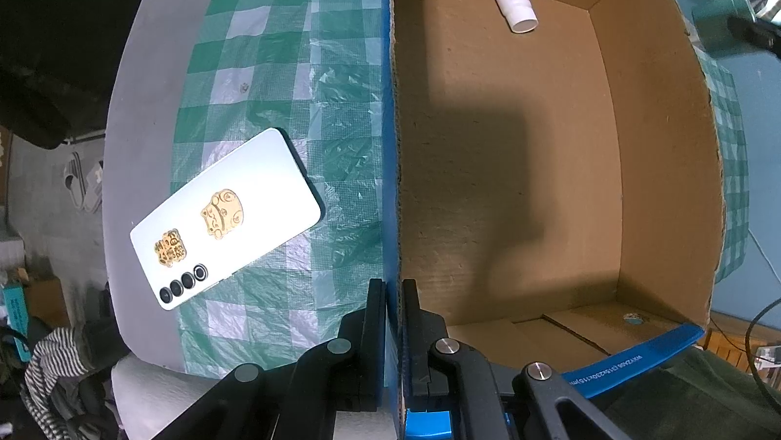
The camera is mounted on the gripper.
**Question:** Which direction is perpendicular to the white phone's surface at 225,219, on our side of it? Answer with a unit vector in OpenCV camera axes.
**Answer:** x=0.10, y=0.03, z=-0.99

